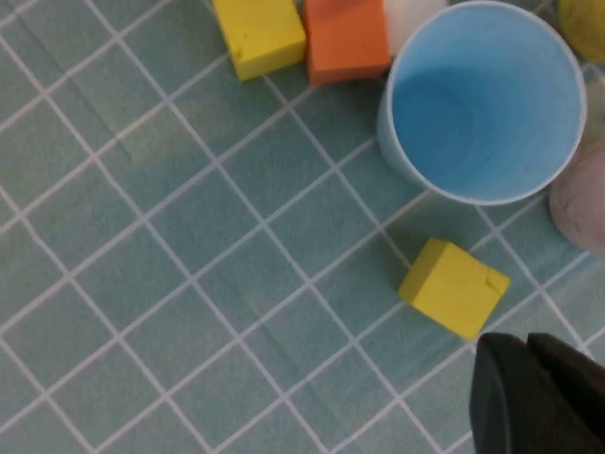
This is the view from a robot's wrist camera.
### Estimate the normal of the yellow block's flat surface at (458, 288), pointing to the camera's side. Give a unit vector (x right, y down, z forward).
[0.06, -0.01, -1.00]

